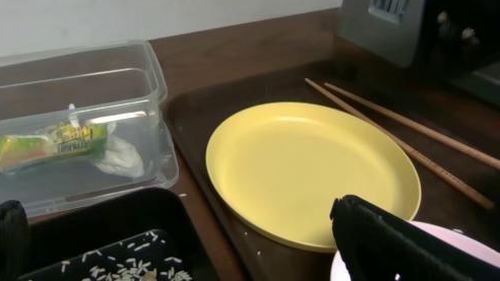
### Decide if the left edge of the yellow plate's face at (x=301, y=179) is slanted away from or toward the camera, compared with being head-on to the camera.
Toward.

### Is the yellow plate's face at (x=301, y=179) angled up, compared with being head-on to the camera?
Yes.

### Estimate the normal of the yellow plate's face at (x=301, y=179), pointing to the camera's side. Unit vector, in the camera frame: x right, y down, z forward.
(0.07, -0.76, -0.65)

